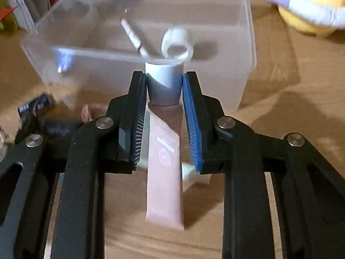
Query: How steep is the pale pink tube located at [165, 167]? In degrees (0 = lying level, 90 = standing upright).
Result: 11 deg
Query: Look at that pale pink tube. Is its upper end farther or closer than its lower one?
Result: farther
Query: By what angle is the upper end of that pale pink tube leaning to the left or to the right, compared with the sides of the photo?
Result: 2 deg left
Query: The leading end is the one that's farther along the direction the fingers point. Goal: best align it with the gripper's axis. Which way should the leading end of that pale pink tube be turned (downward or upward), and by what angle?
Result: turn it 32 deg down
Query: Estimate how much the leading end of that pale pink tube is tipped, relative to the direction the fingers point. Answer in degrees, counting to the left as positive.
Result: 2
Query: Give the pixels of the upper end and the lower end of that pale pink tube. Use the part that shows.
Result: [162, 101] and [168, 230]
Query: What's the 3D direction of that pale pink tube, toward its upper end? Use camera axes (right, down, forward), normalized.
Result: x=-0.06, y=-0.95, z=0.29
